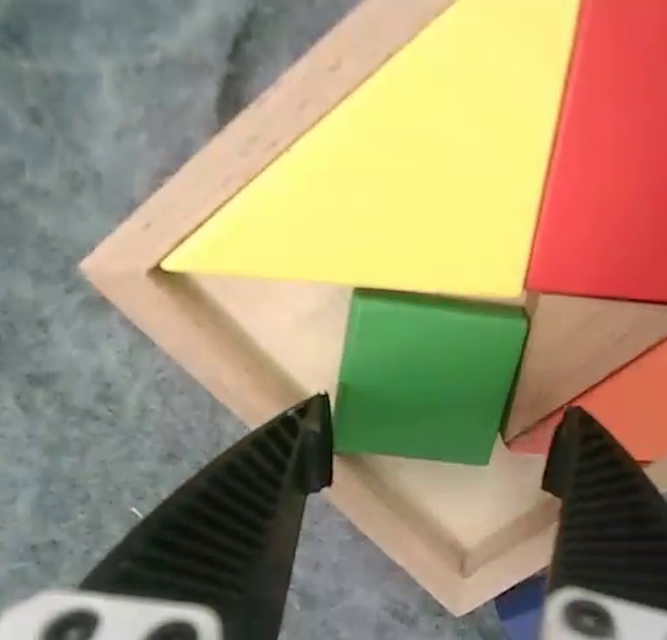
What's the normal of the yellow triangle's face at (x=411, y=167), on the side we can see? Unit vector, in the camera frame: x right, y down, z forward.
x=-0.02, y=0.40, z=-0.92
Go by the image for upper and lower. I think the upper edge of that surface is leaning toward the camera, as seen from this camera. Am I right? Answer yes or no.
Yes
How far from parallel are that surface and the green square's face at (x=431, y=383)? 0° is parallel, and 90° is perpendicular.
1°
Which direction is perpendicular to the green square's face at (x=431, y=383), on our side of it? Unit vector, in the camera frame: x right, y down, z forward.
x=0.00, y=0.41, z=-0.91
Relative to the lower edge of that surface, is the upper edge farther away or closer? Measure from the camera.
Closer
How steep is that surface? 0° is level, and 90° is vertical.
1°
